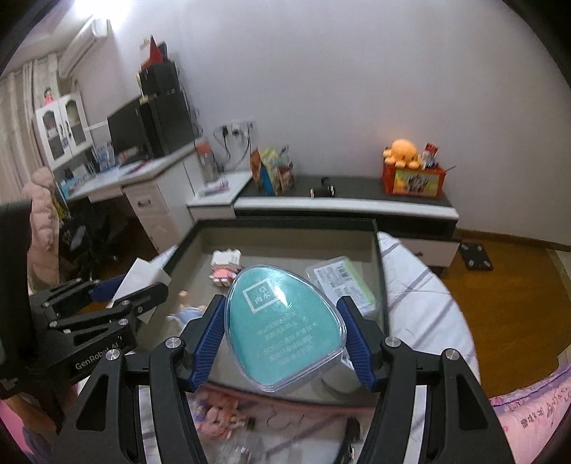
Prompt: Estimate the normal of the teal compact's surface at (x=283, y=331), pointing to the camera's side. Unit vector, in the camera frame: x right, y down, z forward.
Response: [-0.19, -0.63, -0.75]

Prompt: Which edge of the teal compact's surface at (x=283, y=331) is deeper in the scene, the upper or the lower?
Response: the upper edge

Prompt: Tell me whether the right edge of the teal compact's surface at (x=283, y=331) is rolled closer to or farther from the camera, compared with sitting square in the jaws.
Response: closer to the camera

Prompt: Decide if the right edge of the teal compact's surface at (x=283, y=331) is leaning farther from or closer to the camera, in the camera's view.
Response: closer to the camera

